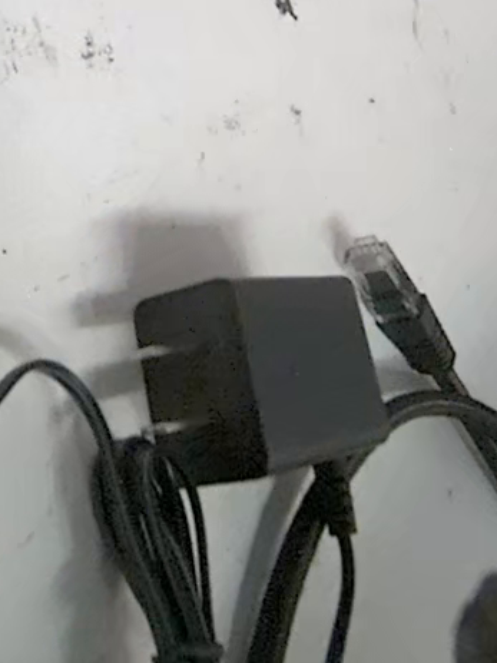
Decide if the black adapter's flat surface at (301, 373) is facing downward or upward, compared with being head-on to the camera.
up
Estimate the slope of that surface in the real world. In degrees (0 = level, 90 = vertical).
1 degree
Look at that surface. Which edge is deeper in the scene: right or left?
right
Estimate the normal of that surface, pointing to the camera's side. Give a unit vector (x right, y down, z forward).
[0.81, -0.18, -0.56]
